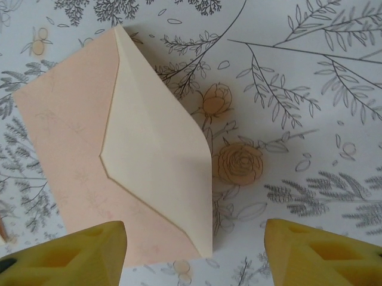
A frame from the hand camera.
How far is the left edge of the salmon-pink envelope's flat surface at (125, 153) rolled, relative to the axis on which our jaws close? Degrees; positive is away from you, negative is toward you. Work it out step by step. Normal (right, down, forward): x=-0.33, y=0.19, z=-0.92
Line between the fingertips: x=1.00, y=-0.02, z=-0.01
Result: 19
